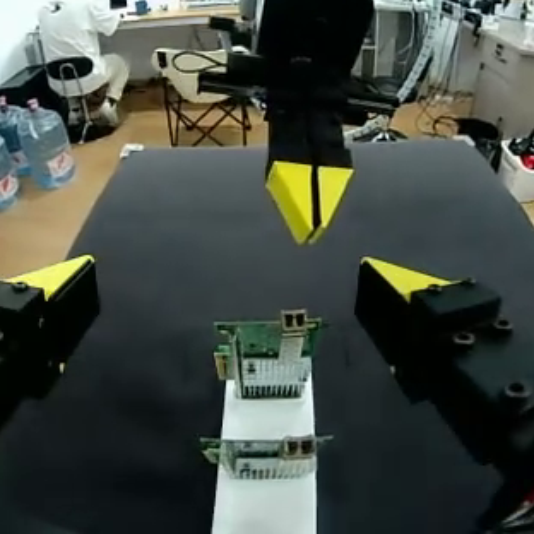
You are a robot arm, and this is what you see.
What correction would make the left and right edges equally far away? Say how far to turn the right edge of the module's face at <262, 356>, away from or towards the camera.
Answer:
Turn it away from the camera by 2 degrees
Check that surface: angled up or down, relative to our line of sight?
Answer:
Down
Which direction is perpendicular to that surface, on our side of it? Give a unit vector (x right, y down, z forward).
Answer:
[0.00, 0.69, -0.73]
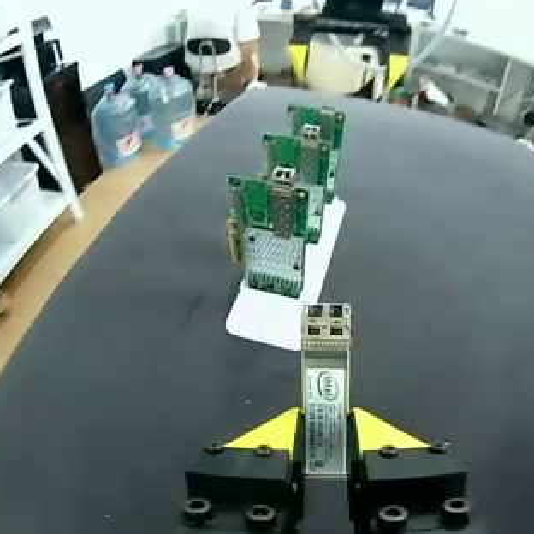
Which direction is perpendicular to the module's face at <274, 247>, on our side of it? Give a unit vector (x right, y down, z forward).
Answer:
[-0.28, 0.68, -0.67]
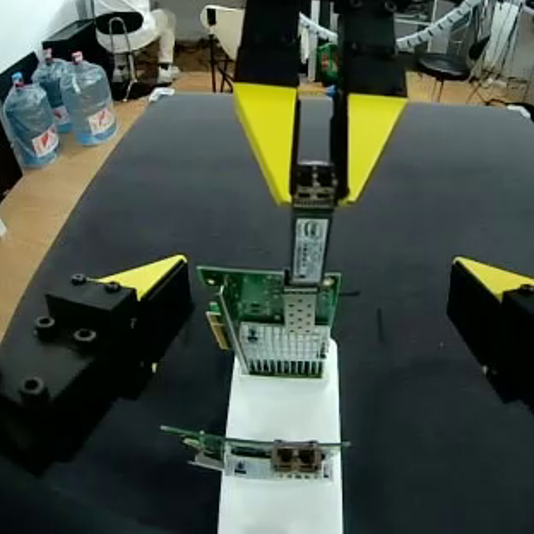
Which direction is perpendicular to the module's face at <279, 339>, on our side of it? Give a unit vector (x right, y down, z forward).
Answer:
[-0.10, 0.79, -0.60]
